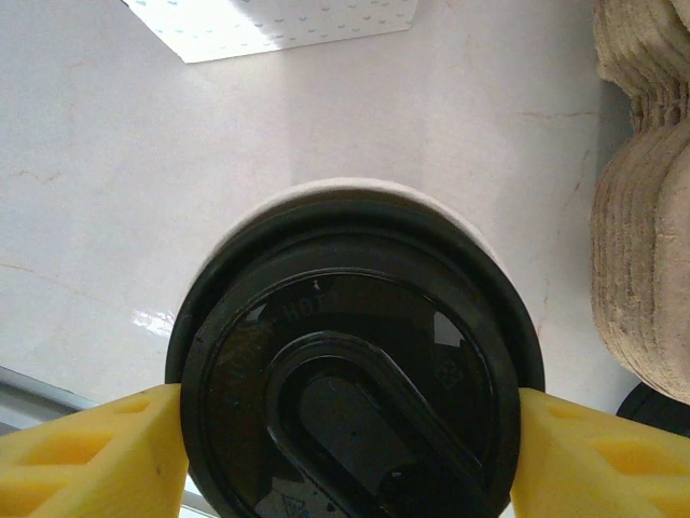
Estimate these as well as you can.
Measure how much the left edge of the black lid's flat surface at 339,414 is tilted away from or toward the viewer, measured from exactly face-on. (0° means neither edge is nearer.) 6 degrees away from the viewer
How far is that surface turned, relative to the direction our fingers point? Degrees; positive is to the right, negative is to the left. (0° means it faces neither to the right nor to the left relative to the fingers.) -5
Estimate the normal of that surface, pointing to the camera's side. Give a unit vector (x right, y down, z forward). [-0.08, 0.03, -1.00]
